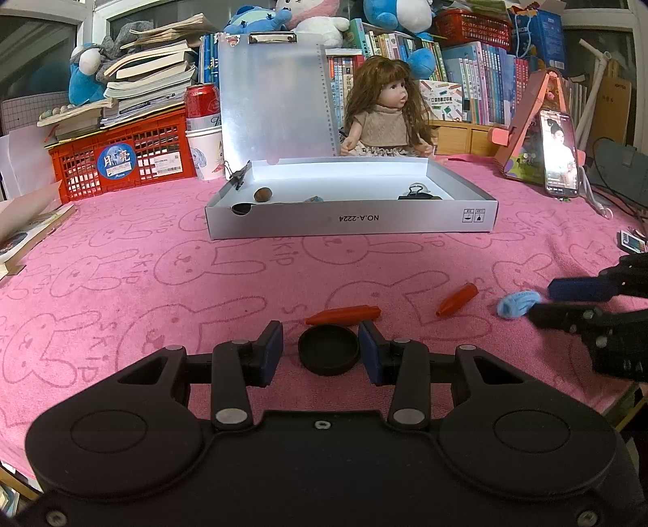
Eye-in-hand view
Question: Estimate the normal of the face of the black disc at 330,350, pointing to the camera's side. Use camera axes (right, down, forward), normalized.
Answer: [-0.10, -0.75, -0.66]

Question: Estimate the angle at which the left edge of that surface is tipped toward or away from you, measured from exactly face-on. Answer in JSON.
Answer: {"direction": "away", "degrees": 5}

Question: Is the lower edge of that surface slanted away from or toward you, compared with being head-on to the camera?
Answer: toward

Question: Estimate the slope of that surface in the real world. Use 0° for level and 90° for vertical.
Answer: 11°

